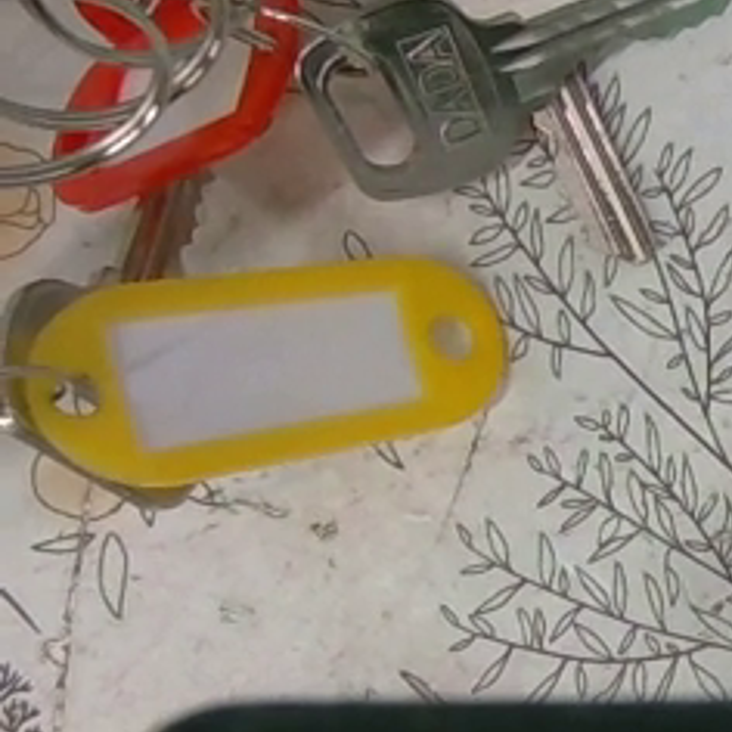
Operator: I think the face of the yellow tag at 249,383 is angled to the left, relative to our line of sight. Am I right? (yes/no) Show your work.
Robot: Normal (right, down, forward): [0.40, -0.26, -0.88]
Result: No.
